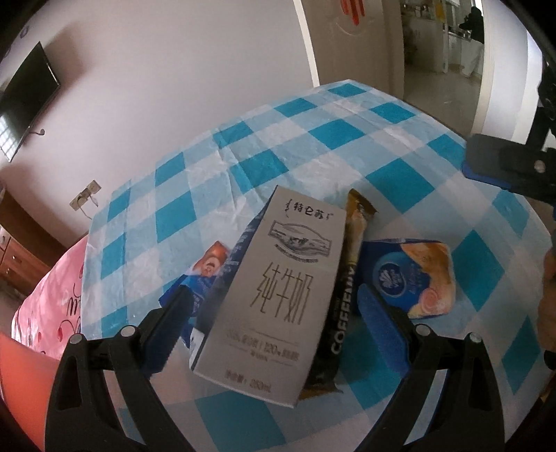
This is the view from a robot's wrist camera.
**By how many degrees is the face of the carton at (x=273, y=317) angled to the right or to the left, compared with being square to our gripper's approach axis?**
right by 9 degrees

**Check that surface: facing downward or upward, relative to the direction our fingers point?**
up

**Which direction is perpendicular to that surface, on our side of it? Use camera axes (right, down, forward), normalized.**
(0.14, -0.49, -0.86)

